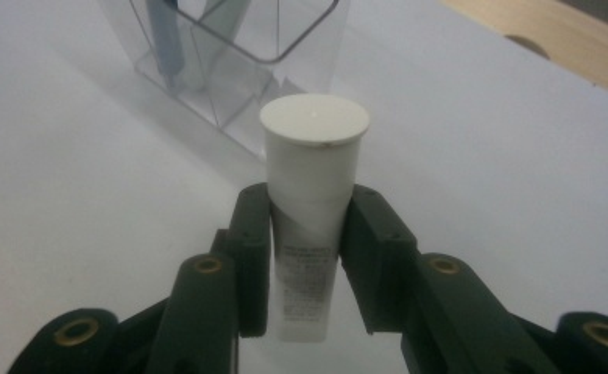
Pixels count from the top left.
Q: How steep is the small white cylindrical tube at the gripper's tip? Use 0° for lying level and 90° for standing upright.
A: 61°.
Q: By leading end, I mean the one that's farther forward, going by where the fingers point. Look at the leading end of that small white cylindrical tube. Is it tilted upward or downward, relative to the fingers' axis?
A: Down.
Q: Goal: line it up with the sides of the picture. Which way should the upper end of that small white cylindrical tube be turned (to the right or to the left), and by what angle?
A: Turn it left by 3°.
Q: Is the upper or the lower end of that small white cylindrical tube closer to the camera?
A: Upper.
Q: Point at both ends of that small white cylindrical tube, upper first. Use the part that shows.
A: (315, 94) and (302, 342)
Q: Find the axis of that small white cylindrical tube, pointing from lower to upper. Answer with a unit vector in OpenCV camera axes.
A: [0.03, -0.79, -0.62]
